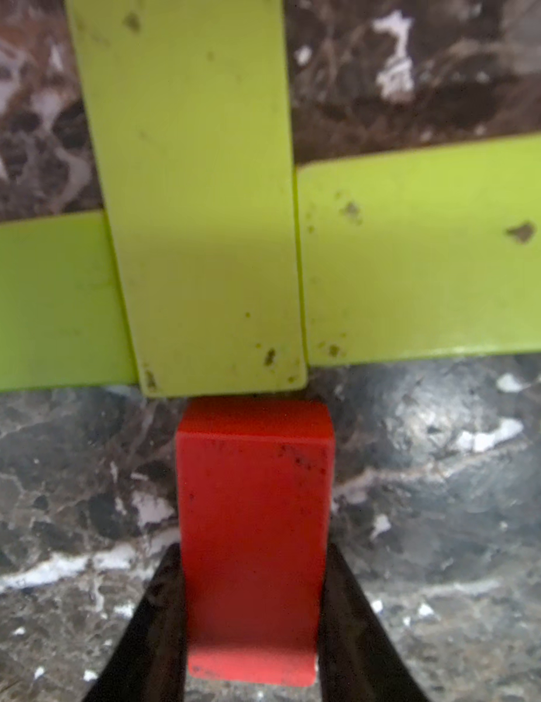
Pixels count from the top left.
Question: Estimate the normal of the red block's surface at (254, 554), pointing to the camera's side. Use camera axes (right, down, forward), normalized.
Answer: [-0.03, 0.31, -0.95]

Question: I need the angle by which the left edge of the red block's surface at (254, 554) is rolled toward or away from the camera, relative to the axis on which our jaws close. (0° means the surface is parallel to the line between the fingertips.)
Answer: away from the camera by 4 degrees

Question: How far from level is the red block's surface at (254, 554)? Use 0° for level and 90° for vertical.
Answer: 2 degrees

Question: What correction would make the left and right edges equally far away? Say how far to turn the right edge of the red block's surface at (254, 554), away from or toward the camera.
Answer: turn it away from the camera by 6 degrees

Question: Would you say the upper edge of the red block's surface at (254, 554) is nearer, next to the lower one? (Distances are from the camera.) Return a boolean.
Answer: true

